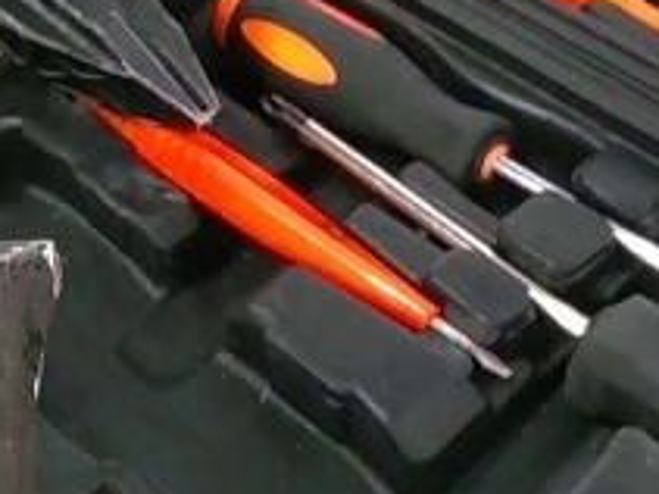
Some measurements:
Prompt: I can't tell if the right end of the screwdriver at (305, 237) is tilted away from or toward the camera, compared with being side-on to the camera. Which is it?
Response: Toward

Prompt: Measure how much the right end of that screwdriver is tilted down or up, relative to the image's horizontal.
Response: 33 degrees down

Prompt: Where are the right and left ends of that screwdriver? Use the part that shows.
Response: (512, 373) and (95, 99)

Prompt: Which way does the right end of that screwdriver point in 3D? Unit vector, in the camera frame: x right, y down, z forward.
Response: (0.76, 0.50, -0.42)

